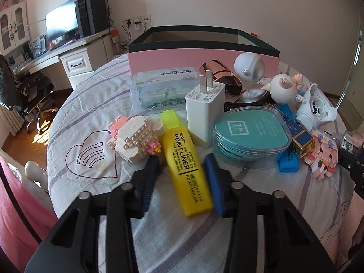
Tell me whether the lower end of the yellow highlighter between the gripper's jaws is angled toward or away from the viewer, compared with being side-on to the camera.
toward the viewer
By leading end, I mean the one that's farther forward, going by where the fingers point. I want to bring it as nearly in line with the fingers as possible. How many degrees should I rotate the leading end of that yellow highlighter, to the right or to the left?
turn it to the right by 17°
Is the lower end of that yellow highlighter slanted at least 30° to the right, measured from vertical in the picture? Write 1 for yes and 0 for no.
0
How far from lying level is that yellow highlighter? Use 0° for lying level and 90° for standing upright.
4°
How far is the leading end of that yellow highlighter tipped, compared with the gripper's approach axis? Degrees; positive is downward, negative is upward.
-33
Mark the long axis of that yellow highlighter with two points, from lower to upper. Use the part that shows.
(200,213) and (167,110)
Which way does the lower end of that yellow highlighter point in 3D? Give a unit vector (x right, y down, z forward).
[0.26, 0.78, -0.56]
